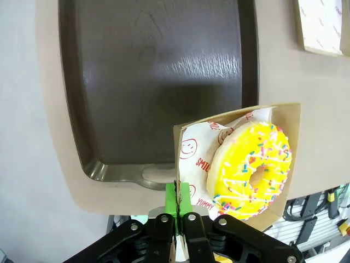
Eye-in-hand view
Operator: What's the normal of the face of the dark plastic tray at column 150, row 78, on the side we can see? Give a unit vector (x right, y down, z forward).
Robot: (-0.01, 0.35, -0.94)
